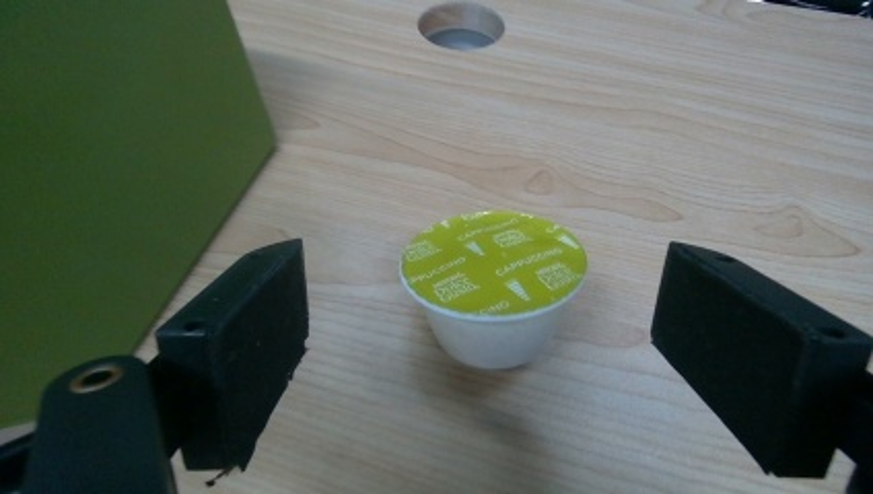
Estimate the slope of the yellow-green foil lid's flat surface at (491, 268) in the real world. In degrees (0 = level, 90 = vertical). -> 21 degrees
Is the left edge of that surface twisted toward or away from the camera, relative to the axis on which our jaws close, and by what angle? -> 6 degrees away from the camera
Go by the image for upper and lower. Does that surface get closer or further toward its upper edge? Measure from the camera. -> Further
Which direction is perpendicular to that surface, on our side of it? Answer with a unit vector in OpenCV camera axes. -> [-0.10, -0.79, -0.60]
